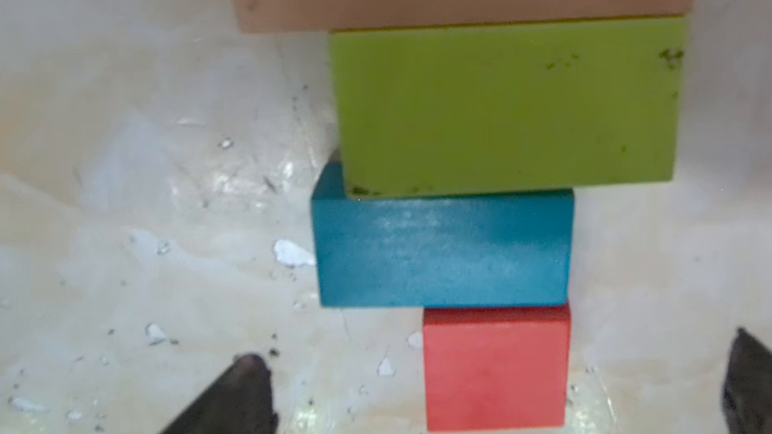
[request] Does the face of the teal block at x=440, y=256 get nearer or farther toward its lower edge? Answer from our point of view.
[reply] Farther
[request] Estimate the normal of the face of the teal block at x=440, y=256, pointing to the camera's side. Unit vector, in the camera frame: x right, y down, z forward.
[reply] [-0.14, 0.55, -0.83]
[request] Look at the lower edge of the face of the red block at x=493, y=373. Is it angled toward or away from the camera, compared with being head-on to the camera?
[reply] Away
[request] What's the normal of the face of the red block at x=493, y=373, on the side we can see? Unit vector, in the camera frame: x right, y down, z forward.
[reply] [-0.12, 0.57, -0.81]
